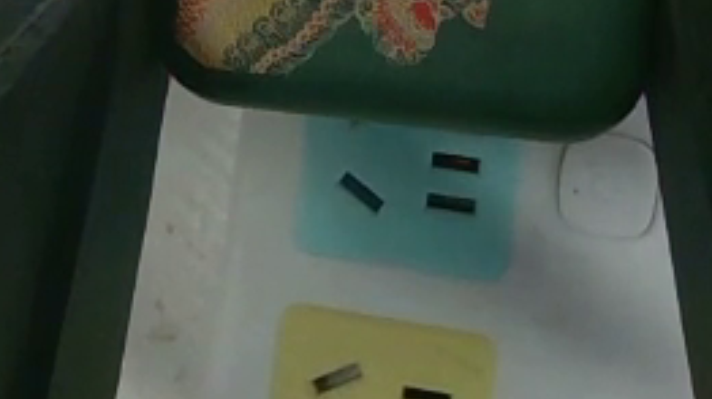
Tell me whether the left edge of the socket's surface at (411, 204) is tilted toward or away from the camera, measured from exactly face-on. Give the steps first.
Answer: Normal (right, down, forward): x=-0.25, y=0.22, z=-0.94
Result: away from the camera
